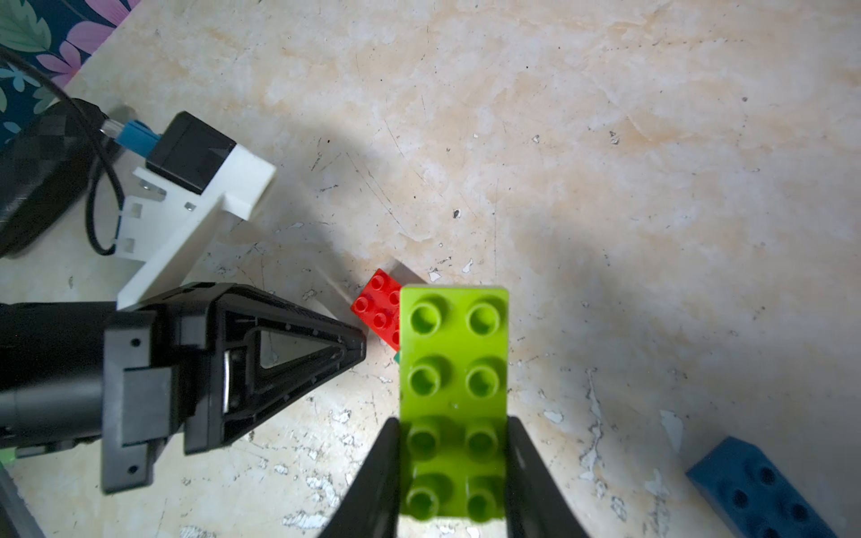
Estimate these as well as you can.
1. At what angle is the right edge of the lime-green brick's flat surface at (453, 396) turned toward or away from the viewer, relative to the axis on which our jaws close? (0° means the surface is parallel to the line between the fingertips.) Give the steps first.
Normal (right, down, forward): [-0.06, -0.03, -1.00]
Line between the fingertips: [1.00, 0.01, -0.05]
Result: 1 degree toward
